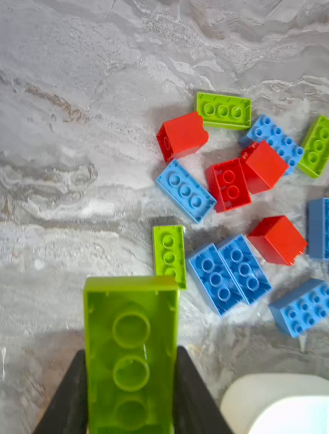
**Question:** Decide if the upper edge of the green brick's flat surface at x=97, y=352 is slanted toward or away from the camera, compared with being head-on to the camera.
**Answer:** Toward

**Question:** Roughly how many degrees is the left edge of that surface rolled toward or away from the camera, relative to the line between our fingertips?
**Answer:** 0 degrees

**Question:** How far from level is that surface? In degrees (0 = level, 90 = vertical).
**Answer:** 11 degrees

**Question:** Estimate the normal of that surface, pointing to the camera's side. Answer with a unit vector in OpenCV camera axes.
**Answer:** x=0.15, y=0.07, z=-0.99

